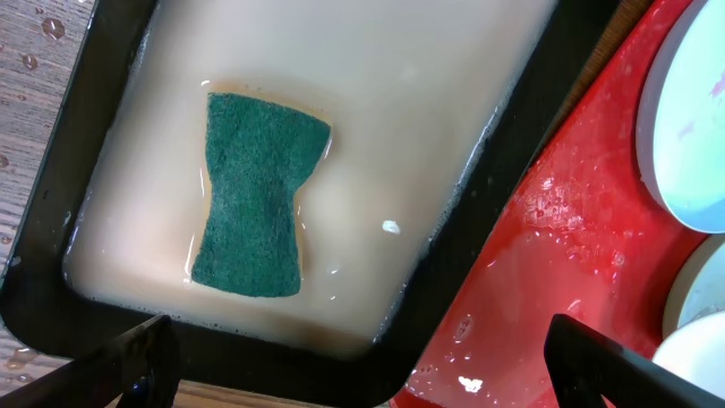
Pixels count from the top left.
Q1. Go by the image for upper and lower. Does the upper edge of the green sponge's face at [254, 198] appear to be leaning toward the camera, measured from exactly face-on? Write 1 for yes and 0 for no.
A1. 1

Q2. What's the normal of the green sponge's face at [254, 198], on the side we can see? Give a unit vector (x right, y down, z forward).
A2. [0.24, 0.28, -0.93]

